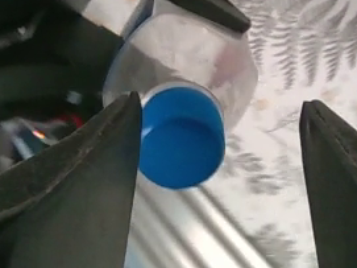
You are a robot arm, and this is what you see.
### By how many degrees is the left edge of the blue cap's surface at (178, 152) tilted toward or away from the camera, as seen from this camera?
3° away

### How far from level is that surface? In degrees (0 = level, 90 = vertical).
44°

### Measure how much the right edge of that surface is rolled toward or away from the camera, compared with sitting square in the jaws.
2° away

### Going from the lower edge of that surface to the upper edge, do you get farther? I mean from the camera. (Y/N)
N

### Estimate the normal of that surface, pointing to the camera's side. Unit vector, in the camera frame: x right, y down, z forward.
x=-0.05, y=0.37, z=-0.93

